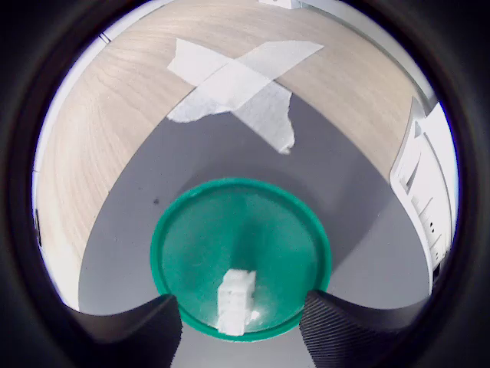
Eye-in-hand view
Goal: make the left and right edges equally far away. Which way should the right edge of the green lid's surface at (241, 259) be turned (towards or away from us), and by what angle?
Turn it 7 degrees away from us.
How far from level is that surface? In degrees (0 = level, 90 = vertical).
2 degrees.
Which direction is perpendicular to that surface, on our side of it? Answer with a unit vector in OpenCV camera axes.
[-0.10, -0.11, -0.99]
